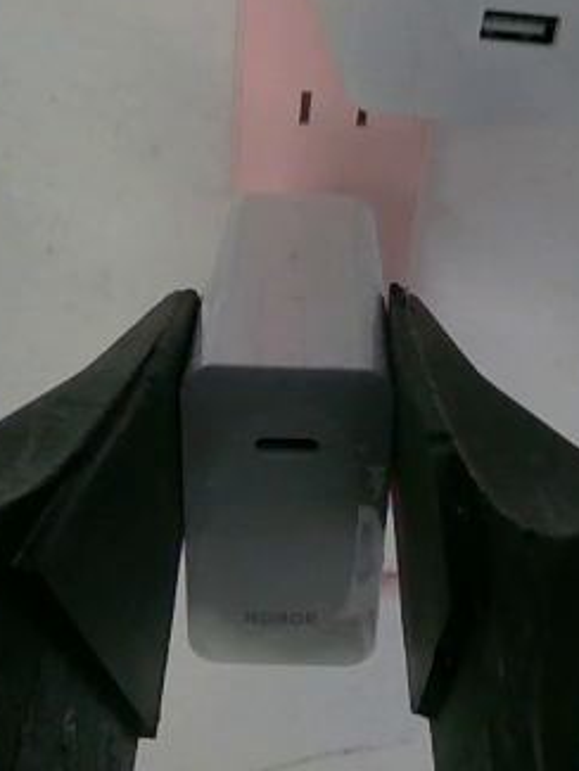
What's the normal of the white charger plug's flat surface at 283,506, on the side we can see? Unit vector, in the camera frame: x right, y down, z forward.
x=0.00, y=0.52, z=-0.85
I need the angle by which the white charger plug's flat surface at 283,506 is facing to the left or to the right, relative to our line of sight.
0 degrees.
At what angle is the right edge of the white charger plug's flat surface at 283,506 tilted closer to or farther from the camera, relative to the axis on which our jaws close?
Farther by 2 degrees.
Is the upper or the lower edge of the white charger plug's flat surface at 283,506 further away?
Lower.
